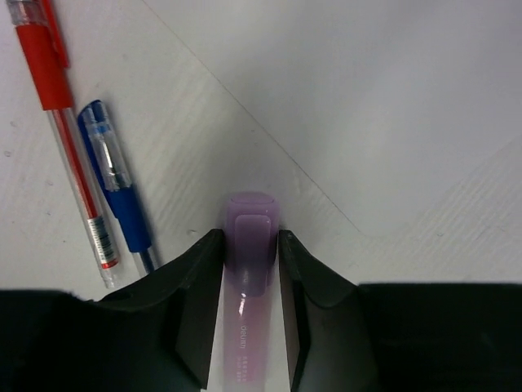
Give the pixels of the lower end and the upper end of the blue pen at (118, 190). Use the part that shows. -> (149, 272) and (85, 102)
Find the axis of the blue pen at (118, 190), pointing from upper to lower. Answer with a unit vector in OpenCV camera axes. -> x=0.22, y=0.93, z=0.29
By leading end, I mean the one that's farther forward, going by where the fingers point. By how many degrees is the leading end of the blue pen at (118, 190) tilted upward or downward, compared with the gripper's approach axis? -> upward by 57°
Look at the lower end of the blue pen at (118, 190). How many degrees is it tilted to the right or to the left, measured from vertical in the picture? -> to the right by 21°
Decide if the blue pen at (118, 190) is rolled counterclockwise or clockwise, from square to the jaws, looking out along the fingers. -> counterclockwise
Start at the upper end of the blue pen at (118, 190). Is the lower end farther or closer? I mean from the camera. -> farther
